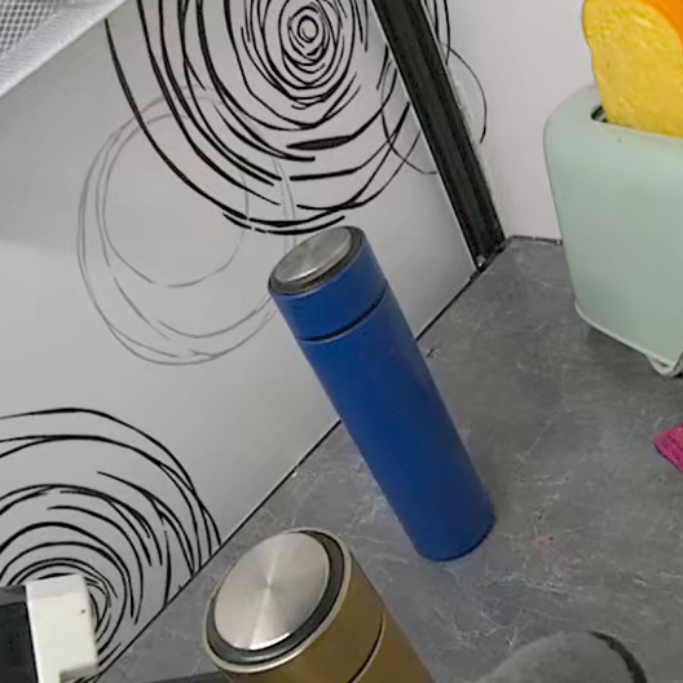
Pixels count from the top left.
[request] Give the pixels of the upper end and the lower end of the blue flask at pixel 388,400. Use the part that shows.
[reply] 304,240 and 467,551
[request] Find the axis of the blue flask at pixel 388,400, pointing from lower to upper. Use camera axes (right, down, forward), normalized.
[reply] [-0.44, -0.76, -0.47]
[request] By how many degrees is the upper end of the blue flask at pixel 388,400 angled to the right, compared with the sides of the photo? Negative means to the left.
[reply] -28
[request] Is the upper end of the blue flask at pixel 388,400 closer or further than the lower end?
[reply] Closer
